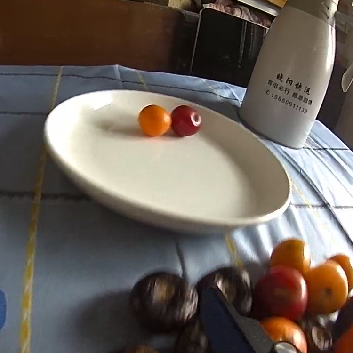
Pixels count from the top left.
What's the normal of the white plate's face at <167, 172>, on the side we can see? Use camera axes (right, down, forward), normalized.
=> [0.28, -0.79, -0.55]
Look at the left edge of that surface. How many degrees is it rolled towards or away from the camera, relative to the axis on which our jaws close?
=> towards the camera by 6°
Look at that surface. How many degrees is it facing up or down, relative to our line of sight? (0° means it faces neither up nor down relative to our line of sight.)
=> up by 56°
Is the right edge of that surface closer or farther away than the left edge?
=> farther away
